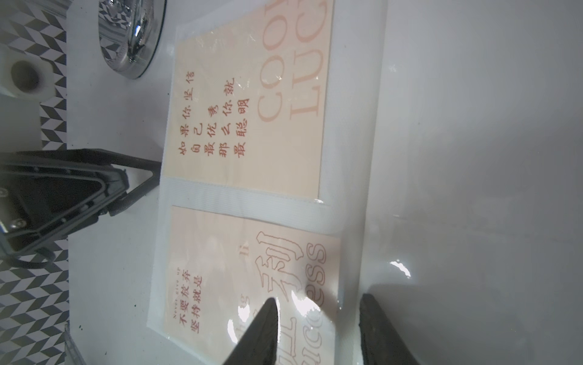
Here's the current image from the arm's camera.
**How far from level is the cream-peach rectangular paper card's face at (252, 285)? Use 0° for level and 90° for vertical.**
5 degrees.

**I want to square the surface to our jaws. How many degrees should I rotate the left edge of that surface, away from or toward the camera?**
Turn it toward the camera by 28 degrees.

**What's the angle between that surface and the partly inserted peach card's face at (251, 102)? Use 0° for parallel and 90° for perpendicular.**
3 degrees.

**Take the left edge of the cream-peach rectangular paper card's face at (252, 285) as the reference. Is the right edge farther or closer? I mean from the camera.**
Closer.

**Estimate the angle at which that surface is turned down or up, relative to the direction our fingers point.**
Up by 26 degrees.

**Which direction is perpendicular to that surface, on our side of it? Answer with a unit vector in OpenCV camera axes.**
[-0.50, -0.02, -0.86]

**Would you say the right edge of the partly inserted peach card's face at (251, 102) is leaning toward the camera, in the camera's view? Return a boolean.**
True

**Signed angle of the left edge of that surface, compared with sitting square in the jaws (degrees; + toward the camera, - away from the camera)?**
-31

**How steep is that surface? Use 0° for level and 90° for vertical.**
4 degrees.

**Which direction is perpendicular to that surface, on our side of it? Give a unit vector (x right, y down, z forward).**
[-0.54, -0.06, -0.84]

